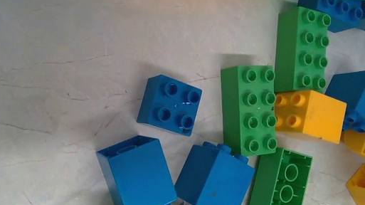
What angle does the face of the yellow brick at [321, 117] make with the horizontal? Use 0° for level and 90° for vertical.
1°
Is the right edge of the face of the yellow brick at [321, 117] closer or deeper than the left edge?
Deeper
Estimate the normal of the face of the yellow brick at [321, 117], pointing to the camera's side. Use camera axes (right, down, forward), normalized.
(0.48, -0.04, -0.88)
